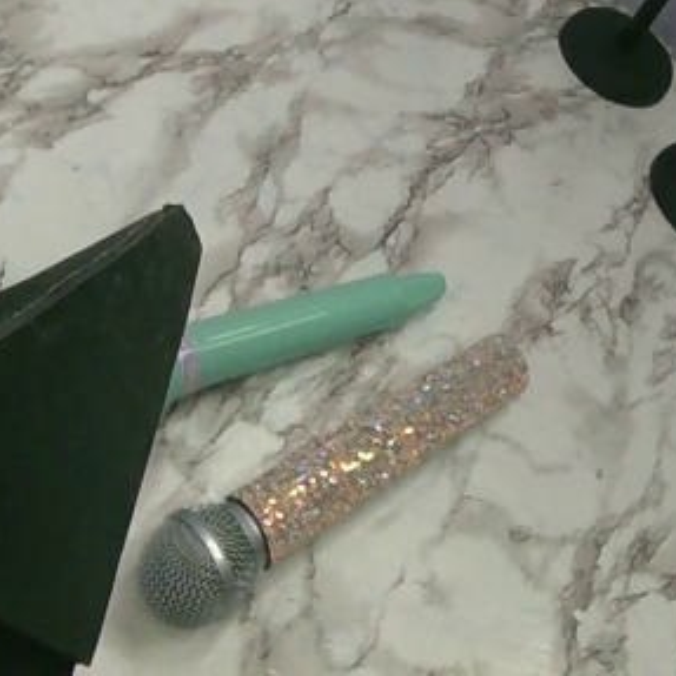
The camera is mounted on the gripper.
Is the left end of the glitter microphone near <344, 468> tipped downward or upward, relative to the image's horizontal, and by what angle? Downward by 34 degrees.
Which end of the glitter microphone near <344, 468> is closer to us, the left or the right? The left end.
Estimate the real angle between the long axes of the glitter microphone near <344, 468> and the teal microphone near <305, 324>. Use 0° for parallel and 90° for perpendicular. 11 degrees.
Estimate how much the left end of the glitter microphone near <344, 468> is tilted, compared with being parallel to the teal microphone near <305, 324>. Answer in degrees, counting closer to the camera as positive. 2
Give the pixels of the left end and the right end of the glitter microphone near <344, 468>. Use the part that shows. <146, 603> and <517, 349>
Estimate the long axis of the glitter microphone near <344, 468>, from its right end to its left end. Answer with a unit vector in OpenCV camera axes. [-0.75, 0.40, -0.53]
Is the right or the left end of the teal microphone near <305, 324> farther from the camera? The right end.
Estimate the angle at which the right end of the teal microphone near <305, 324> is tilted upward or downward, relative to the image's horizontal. Upward by 16 degrees.
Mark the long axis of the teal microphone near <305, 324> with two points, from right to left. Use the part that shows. <445, 283> and <155, 368>
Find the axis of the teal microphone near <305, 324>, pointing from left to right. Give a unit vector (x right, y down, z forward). [0.84, -0.25, 0.48]
